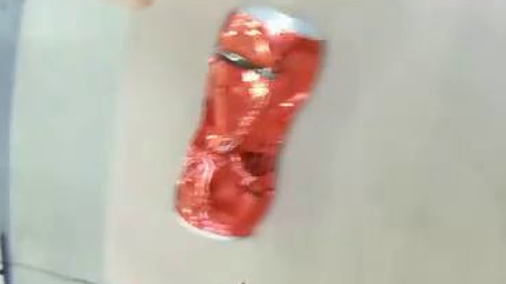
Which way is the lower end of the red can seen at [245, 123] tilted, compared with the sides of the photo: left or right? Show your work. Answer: Ends: lower [214, 236]; upper [280, 12]
Result: Left.
